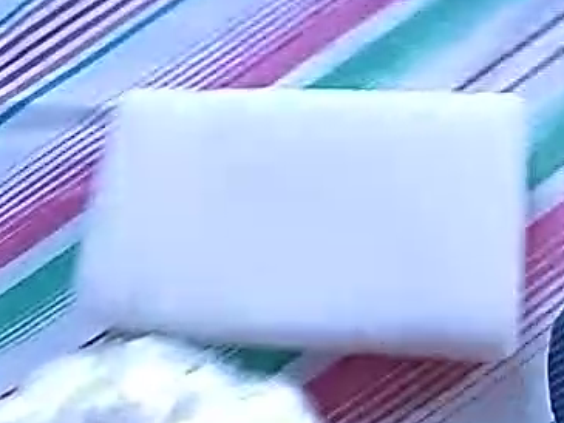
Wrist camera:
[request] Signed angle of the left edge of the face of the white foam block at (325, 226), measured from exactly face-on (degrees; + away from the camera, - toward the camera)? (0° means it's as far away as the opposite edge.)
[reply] 12
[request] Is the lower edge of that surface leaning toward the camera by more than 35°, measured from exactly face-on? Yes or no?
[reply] No.
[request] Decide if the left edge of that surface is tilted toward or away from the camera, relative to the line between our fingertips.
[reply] Away.
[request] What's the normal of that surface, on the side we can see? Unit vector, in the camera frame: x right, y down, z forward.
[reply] x=-0.23, y=-0.32, z=-0.92
